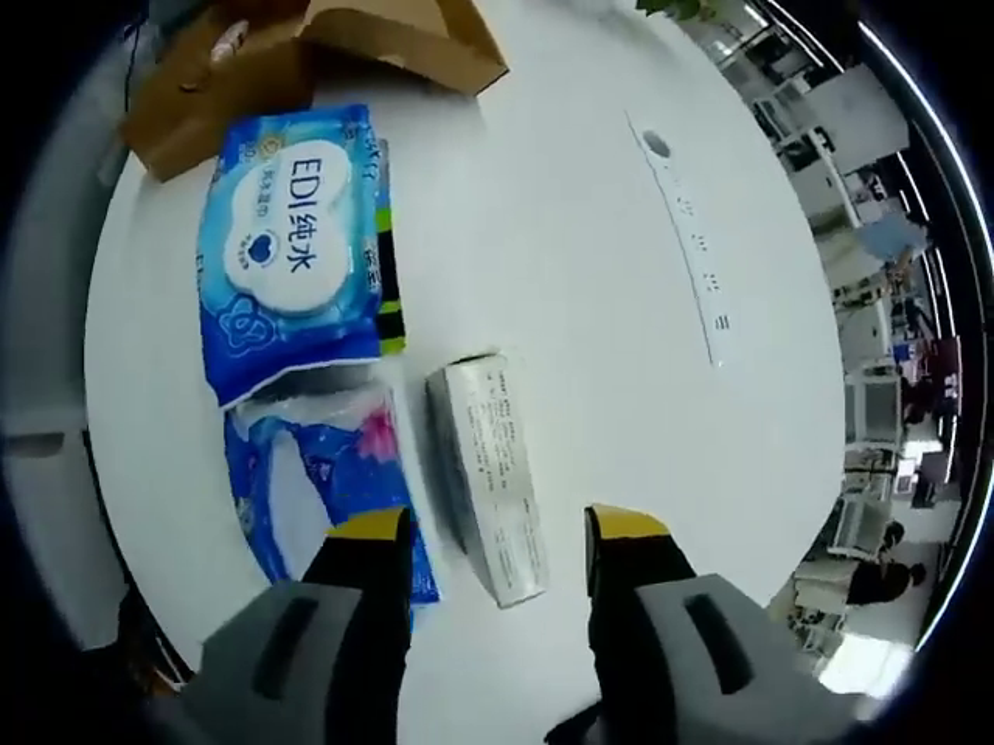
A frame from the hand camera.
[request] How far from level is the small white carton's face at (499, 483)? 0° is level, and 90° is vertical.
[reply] 1 degree
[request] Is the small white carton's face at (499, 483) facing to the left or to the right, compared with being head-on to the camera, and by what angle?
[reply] Right by 18 degrees
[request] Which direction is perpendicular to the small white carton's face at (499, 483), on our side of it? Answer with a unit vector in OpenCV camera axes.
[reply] (0.29, -0.08, -0.95)
